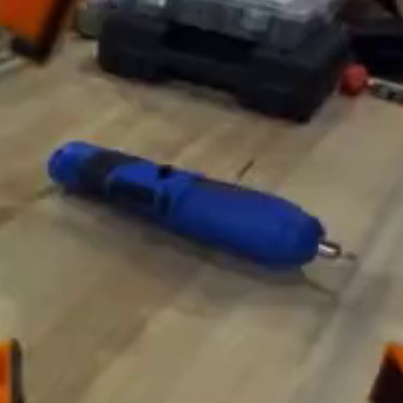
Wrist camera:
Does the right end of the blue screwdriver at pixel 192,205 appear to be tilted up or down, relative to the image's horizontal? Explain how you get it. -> Ends: right 341,258; left 51,155
Result: down
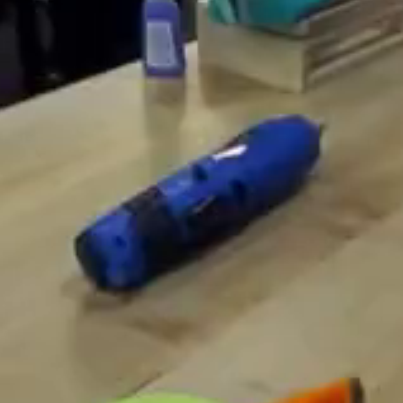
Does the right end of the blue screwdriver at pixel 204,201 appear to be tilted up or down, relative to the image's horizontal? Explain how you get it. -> Ends: right 320,129; left 86,274
Result: up
